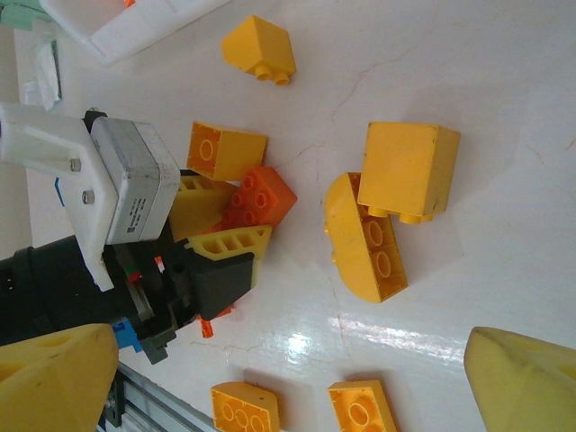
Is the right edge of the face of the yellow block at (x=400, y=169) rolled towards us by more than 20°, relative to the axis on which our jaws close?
yes
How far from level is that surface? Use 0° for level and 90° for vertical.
0°
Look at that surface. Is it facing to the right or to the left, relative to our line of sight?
left
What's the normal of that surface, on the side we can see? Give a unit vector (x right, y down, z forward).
x=-0.65, y=0.07, z=-0.76
